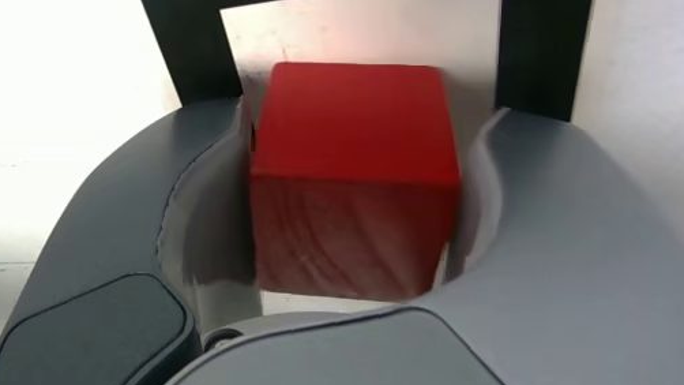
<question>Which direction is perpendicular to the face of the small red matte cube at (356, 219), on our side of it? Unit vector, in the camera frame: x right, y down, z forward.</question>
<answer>(-0.03, 0.62, -0.78)</answer>
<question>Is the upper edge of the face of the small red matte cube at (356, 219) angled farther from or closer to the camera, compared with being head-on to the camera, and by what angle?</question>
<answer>Closer by 41 degrees</answer>
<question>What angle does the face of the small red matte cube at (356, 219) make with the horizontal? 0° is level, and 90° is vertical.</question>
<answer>7 degrees</answer>
